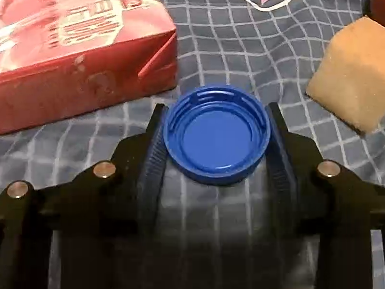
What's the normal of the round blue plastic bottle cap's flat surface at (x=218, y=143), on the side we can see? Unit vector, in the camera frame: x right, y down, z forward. [-0.12, -0.26, -0.96]
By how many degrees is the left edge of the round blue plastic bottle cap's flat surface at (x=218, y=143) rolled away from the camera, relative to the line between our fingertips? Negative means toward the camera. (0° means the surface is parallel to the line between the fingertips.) 3
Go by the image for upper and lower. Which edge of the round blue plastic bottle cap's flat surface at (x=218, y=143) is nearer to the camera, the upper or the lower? the lower edge
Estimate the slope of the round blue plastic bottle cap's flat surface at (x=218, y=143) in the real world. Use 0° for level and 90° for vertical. 10 degrees
